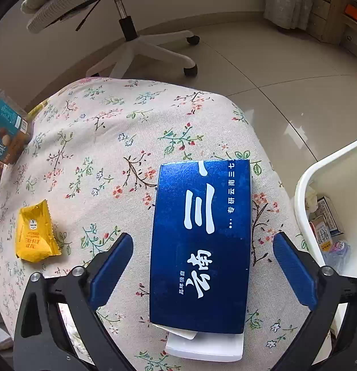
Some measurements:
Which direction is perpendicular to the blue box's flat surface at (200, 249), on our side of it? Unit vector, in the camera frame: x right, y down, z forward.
[-0.26, -0.30, -0.91]

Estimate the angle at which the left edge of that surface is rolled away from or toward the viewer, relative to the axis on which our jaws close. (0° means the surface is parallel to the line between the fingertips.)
away by 8°

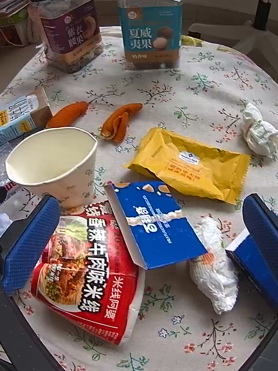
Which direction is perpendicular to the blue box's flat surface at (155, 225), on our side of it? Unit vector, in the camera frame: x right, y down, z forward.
[0.26, -0.75, -0.62]

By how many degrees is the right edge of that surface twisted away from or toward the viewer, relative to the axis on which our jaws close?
away by 16°

